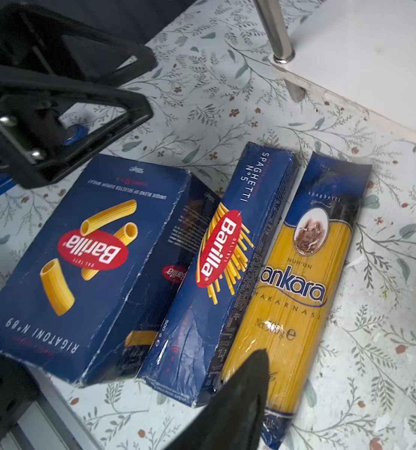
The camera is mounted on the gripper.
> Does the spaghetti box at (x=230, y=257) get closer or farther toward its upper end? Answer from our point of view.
farther
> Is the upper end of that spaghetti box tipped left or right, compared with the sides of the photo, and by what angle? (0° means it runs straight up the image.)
right by 22°
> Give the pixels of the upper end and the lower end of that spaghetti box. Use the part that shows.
(x=275, y=143) and (x=172, y=403)
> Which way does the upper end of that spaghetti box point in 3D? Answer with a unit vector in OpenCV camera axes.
[0.38, -0.91, 0.19]
